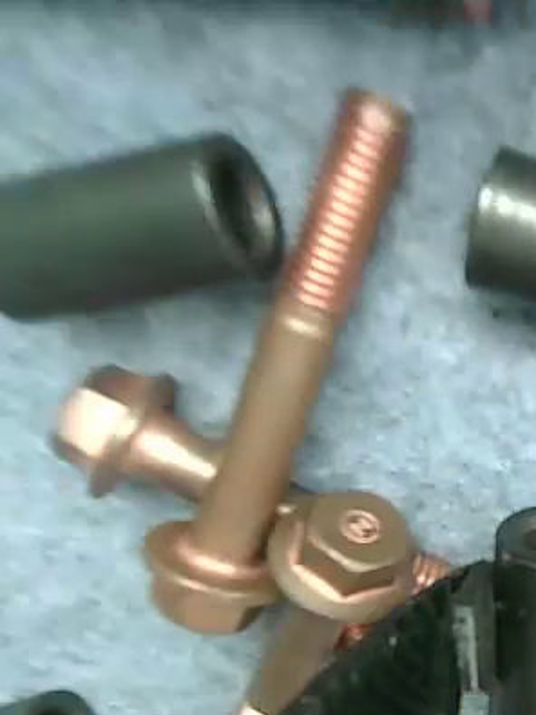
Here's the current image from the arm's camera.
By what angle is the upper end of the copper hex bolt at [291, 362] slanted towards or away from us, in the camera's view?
Towards by 20°.
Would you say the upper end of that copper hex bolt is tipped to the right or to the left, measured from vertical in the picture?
Right.
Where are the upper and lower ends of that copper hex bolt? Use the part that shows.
[390, 103] and [189, 629]
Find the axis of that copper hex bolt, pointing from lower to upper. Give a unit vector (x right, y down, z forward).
(0.32, -0.89, -0.32)
